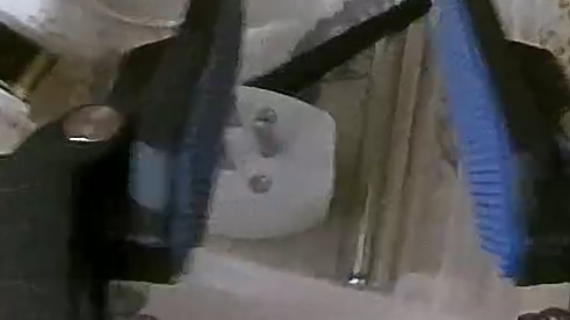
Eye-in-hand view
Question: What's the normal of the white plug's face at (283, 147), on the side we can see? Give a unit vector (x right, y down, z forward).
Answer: x=-0.01, y=-0.31, z=-0.95

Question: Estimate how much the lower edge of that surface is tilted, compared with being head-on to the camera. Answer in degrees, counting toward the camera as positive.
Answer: 19

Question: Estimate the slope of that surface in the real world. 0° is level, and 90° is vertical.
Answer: 5 degrees.

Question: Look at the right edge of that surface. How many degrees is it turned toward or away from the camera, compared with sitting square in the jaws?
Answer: Away by 3 degrees.

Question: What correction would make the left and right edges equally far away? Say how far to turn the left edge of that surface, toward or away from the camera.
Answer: Turn it toward the camera by 1 degree.

